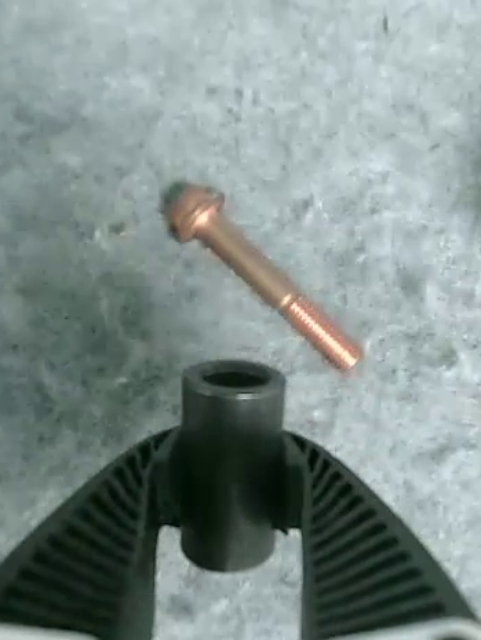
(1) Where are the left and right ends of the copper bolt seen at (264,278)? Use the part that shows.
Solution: (172,188) and (354,365)
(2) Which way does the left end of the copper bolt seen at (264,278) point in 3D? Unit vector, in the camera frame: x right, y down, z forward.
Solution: (-0.72, -0.70, 0.05)
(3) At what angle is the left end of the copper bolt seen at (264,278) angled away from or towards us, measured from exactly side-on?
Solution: 4° away
